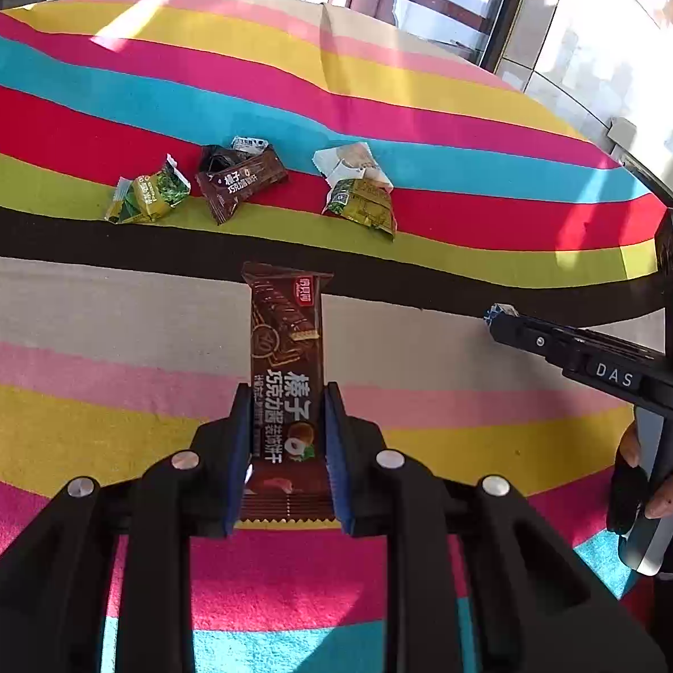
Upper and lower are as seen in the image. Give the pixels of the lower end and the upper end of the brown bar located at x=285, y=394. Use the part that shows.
x=287, y=525 and x=284, y=262
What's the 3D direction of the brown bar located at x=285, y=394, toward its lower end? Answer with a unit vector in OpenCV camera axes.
x=0.06, y=0.95, z=-0.32
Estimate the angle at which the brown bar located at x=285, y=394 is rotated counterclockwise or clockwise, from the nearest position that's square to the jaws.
1 degree counterclockwise.
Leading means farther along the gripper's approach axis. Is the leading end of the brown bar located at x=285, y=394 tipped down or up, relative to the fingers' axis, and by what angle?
51 degrees up.
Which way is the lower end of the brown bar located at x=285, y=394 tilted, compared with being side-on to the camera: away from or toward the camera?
Toward.
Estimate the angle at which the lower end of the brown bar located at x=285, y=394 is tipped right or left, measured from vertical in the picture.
1 degree right.
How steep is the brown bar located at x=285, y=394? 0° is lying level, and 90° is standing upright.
18 degrees.
